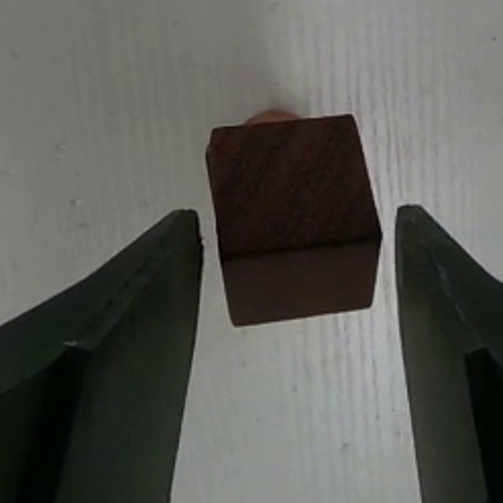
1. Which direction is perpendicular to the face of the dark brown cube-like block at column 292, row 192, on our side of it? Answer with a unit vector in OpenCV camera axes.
x=-0.05, y=-0.25, z=-0.97
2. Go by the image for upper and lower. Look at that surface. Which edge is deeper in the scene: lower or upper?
upper
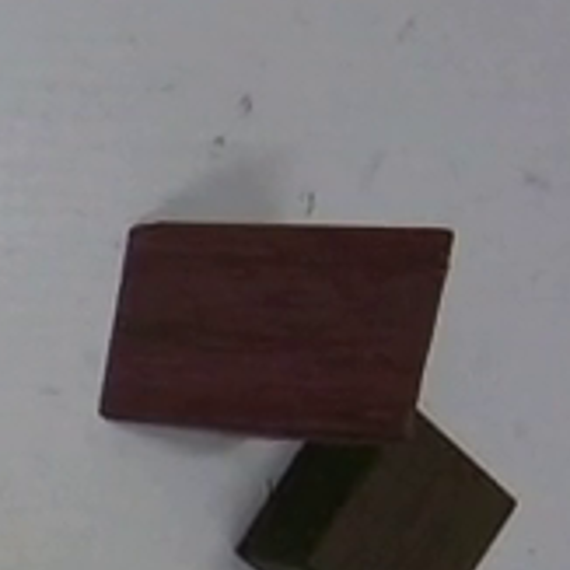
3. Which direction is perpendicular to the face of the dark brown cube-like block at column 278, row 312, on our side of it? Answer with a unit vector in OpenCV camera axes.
x=0.01, y=-0.35, z=-0.94
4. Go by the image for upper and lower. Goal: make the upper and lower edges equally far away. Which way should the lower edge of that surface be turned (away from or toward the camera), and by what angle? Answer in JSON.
{"turn": "away", "degrees": 19}
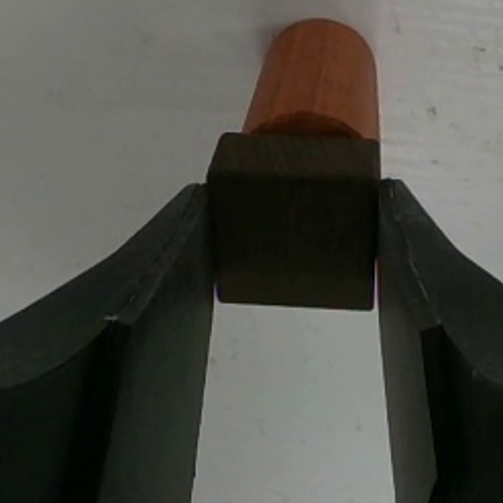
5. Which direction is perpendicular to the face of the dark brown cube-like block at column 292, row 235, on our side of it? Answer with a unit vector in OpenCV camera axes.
x=-0.12, y=0.54, z=-0.83
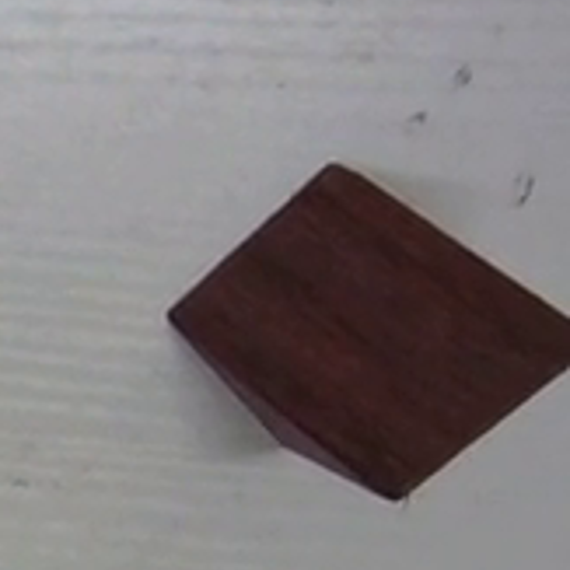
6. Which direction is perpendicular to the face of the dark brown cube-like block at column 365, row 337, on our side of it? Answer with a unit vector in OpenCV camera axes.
x=-0.07, y=-0.37, z=-0.93
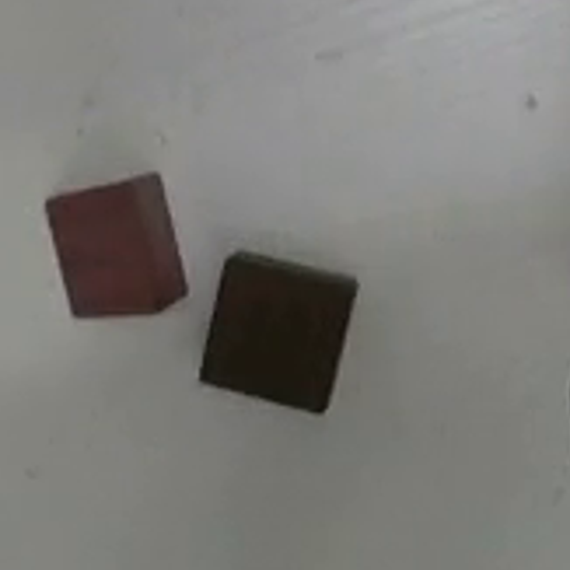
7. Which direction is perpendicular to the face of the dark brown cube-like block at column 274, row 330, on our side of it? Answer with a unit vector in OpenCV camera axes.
x=-0.20, y=0.15, z=-0.97
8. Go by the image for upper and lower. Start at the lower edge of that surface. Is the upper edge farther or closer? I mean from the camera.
closer
